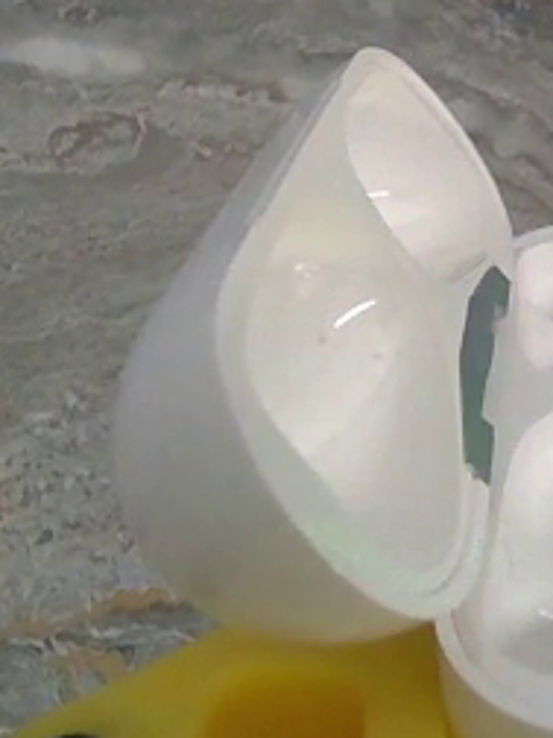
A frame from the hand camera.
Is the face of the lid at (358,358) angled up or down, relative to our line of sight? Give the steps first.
Normal (right, down, forward): (0.64, -0.40, -0.65)
Result: Up.

